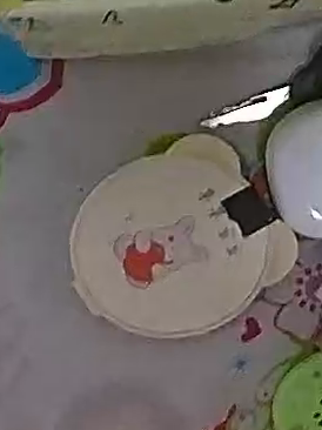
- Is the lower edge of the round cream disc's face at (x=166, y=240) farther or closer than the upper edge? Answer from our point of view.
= farther
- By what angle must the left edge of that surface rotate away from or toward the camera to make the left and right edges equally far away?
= 0 degrees
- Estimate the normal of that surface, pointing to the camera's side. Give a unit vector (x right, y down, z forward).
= (0.00, 0.13, -0.99)
